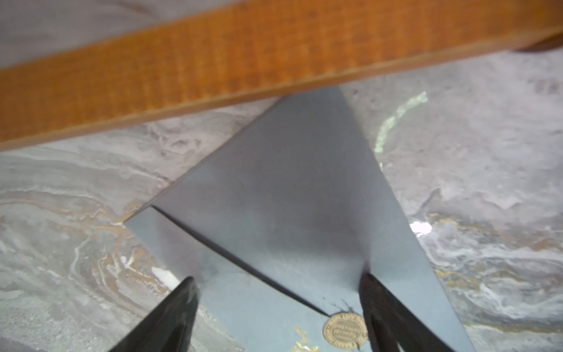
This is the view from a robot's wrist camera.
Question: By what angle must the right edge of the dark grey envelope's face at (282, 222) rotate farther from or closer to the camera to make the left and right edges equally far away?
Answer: turn it 5° farther from the camera

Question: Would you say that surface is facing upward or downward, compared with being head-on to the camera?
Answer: down

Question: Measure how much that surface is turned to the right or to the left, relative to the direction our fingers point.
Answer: 5° left

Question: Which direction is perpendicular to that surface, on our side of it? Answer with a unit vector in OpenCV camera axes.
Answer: [-0.07, 0.36, -0.93]

